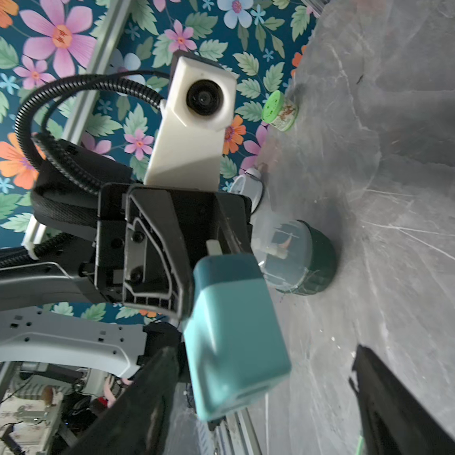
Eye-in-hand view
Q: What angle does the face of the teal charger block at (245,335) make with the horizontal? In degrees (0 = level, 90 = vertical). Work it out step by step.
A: Normal (right, down, forward): [0.11, -0.52, -0.85]
Up: [-0.87, -0.32, -0.38]
Result: 67°
